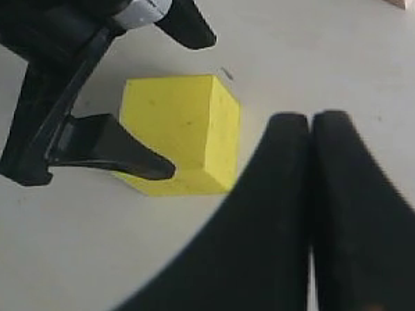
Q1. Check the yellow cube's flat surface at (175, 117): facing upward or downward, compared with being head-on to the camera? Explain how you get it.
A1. Normal (right, down, forward): (-0.32, -0.28, -0.90)
Result: Up

